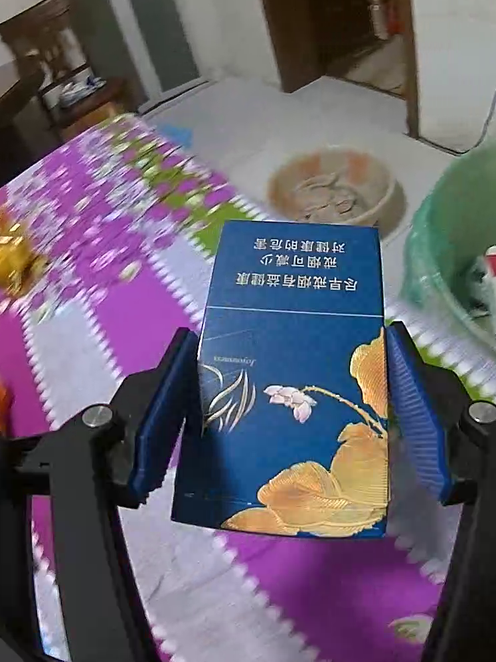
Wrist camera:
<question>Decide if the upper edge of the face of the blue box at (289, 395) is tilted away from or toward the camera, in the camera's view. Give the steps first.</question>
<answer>Normal (right, down, forward): [-0.11, -0.40, -0.91]
Result: Away from the camera.</answer>
